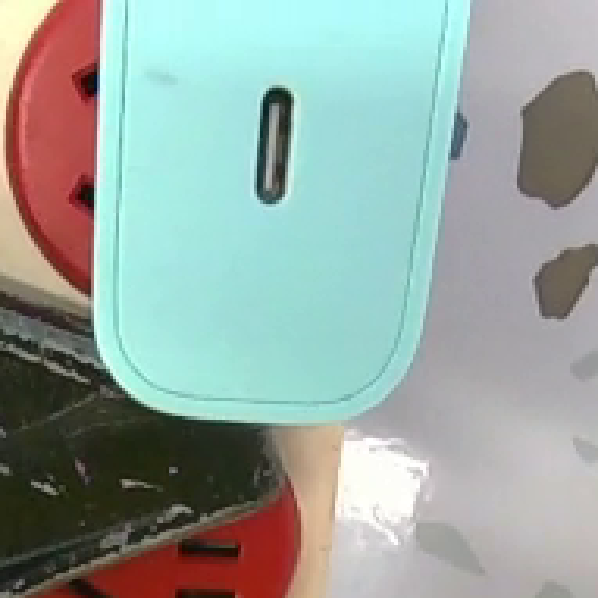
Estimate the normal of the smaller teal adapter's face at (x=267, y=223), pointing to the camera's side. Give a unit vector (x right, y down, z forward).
(0.13, 0.08, -0.99)
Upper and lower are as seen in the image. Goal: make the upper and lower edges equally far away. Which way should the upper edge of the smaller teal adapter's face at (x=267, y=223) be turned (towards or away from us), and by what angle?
Turn it 1° away from us.
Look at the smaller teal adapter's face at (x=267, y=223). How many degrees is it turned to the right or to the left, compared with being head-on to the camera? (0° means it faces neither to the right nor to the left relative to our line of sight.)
6° to the right.
